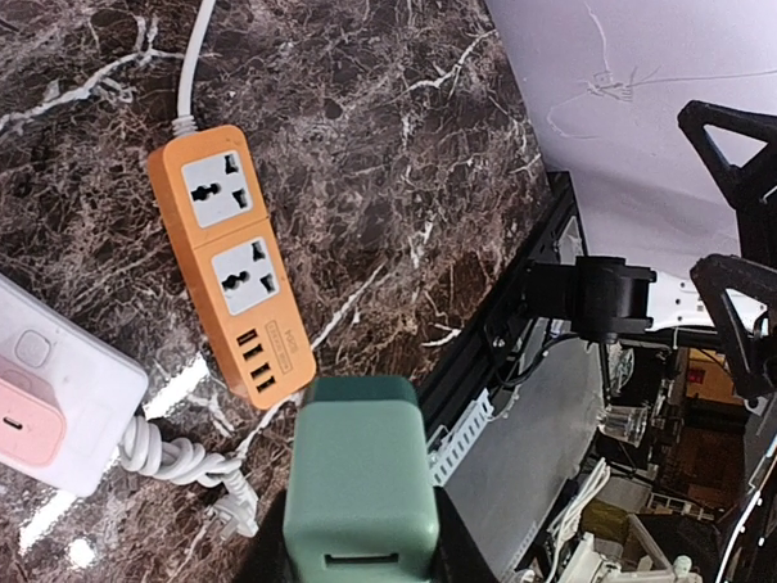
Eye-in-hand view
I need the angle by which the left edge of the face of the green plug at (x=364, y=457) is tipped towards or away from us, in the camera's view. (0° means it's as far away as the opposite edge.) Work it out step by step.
Normal (right, down, forward): [0.03, -0.91, -0.41]
Result: towards us by 1 degree
